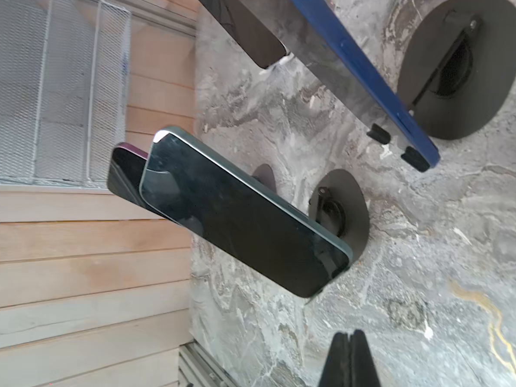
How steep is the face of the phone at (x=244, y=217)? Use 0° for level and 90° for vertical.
50°.
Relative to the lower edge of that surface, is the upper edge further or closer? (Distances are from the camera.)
Closer.
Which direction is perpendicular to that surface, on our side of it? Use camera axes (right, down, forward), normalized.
[-0.42, 0.57, -0.71]
